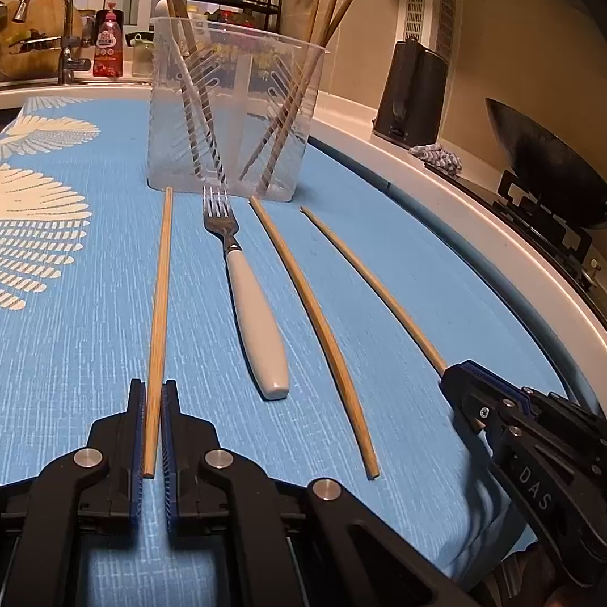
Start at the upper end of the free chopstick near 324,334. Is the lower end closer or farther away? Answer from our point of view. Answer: Closer
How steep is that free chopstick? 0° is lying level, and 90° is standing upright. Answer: 0 degrees
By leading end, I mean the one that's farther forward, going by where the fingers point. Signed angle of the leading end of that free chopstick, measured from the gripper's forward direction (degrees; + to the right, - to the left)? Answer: 2
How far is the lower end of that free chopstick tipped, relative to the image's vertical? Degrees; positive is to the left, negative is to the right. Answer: -24
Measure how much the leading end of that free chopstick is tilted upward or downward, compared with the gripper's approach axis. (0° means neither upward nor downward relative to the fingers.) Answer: Up by 24 degrees
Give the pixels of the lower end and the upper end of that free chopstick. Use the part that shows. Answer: 376,478 and 253,197
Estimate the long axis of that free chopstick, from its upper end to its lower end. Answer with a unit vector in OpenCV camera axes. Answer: [0.30, 0.63, -0.71]
